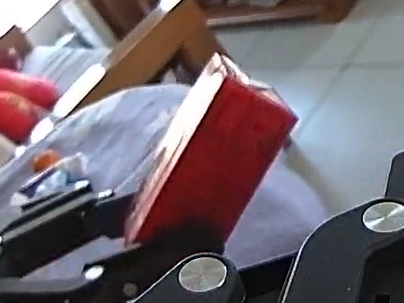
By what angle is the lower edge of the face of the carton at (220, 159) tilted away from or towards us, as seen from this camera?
away by 21 degrees
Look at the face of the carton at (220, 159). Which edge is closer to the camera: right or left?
left
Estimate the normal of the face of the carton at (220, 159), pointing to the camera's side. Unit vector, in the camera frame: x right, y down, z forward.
x=0.12, y=0.34, z=-0.93
